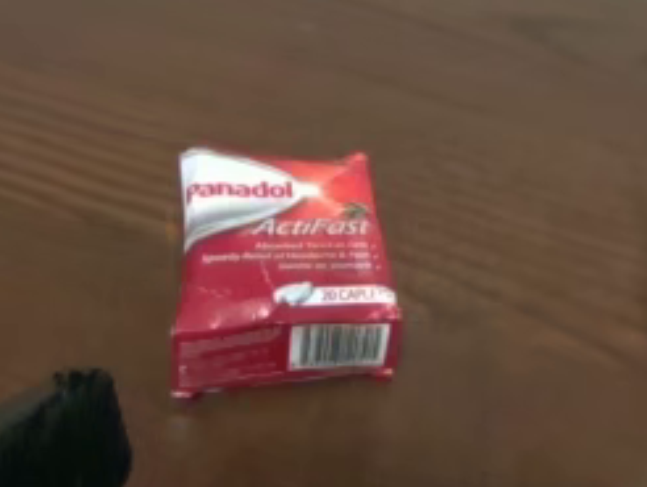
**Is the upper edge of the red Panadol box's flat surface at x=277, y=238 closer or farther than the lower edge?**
Farther

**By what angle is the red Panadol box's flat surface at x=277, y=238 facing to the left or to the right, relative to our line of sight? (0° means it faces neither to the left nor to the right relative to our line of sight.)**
6 deg to the right

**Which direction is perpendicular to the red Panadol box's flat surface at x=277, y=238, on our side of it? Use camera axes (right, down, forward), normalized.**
x=0.10, y=-0.72, z=-0.68

